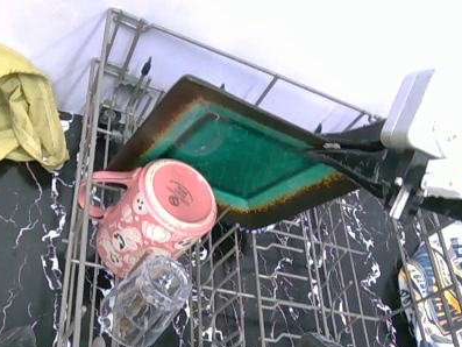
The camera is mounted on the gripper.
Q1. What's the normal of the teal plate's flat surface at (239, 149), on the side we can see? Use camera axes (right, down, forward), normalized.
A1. [-0.12, 0.89, -0.44]

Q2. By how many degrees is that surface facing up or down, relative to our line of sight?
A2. Down by 61°

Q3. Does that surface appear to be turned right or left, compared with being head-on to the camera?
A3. Left

